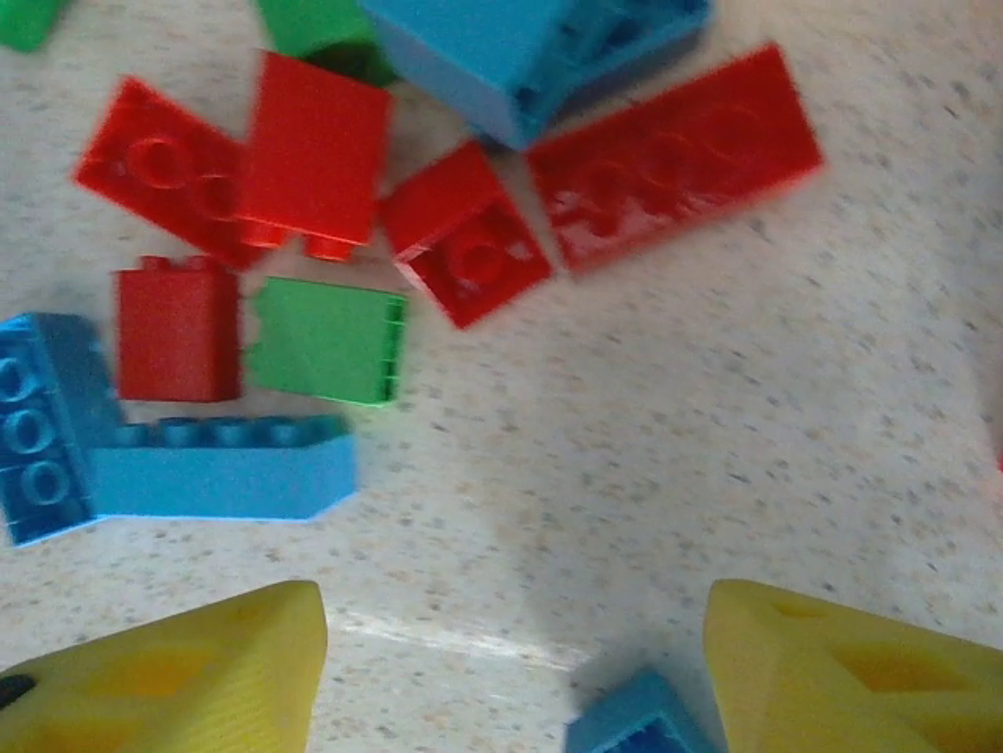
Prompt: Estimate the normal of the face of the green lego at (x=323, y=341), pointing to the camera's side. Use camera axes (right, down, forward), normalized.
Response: (-0.18, 0.06, -0.98)

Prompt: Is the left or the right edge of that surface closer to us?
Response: right

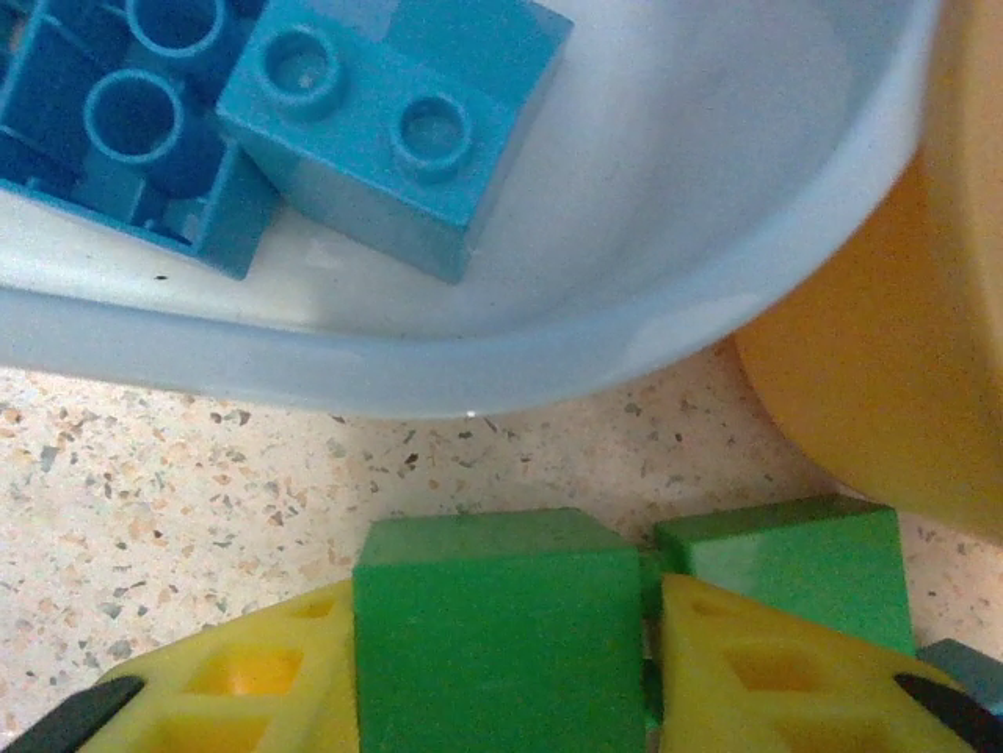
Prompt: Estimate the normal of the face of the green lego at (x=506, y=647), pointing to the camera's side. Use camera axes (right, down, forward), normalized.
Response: (0.06, -0.06, -1.00)

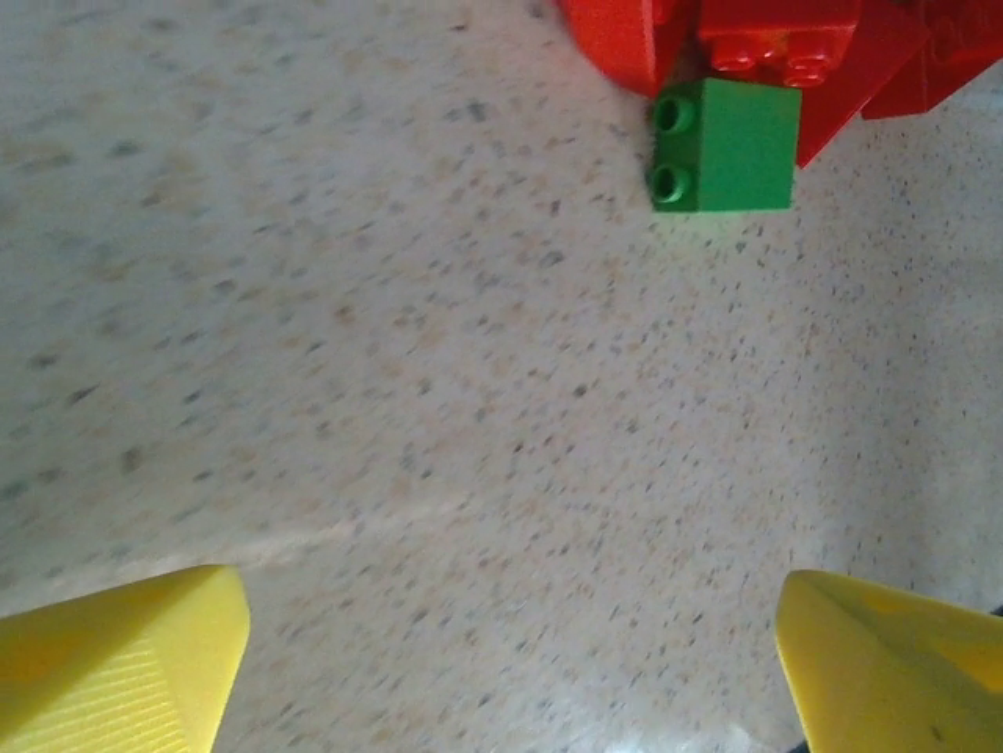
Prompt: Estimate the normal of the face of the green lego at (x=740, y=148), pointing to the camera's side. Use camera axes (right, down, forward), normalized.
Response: (0.50, 0.24, -0.83)

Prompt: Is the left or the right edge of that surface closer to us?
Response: left

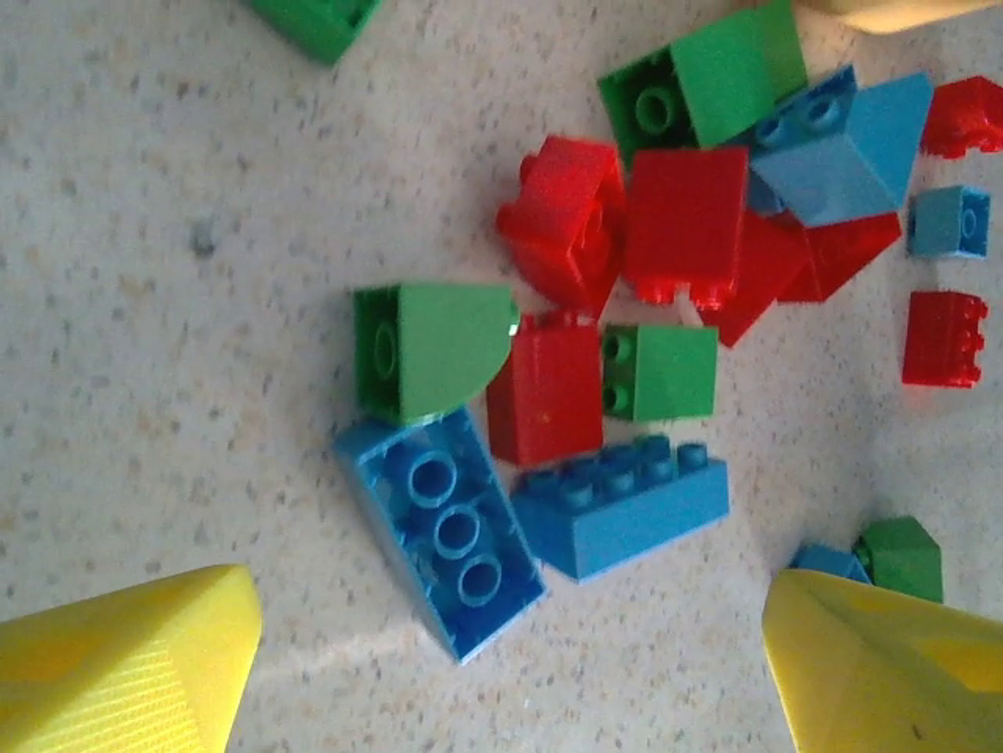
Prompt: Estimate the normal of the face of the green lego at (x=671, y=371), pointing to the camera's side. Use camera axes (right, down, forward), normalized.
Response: (0.50, 0.09, -0.86)

